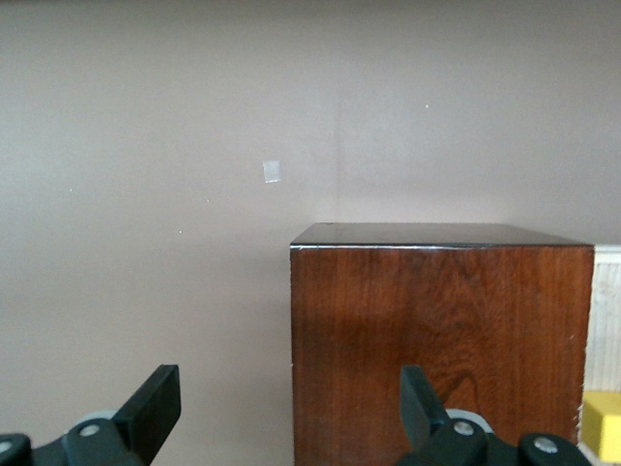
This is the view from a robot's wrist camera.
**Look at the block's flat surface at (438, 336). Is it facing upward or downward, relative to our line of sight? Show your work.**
Normal (right, down, forward): x=-0.11, y=0.11, z=-0.99
Result: down

